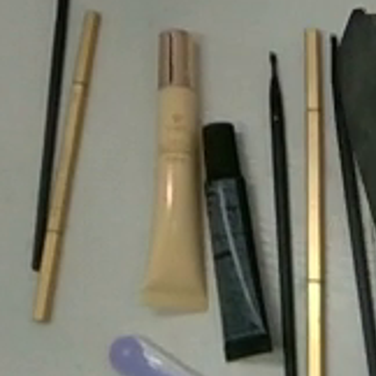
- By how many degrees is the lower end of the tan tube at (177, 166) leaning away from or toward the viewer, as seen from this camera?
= toward by 13 degrees
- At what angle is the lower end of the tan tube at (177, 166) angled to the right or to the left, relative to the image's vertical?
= left by 1 degree
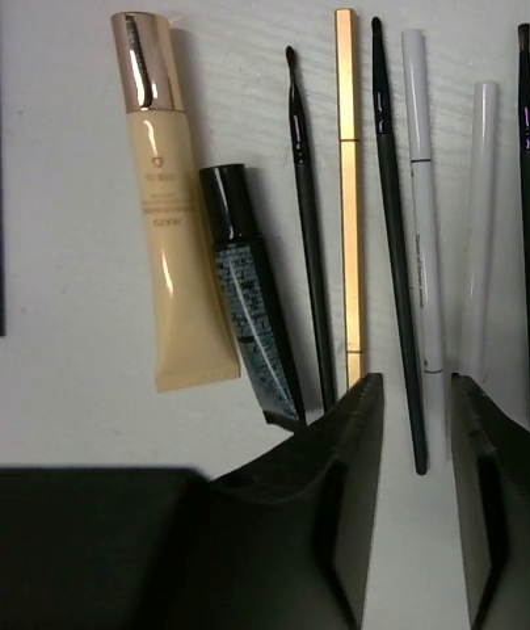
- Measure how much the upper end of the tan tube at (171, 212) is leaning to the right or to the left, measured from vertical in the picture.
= left by 10 degrees
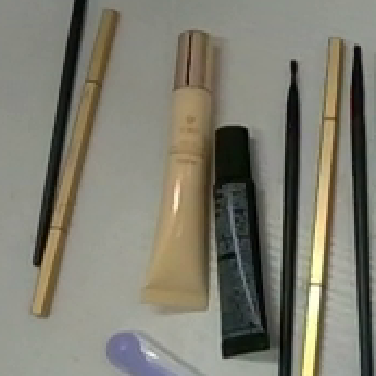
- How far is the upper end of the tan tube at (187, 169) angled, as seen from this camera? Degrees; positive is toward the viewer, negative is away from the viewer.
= -14
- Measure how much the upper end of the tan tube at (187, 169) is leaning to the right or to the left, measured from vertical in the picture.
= right by 4 degrees
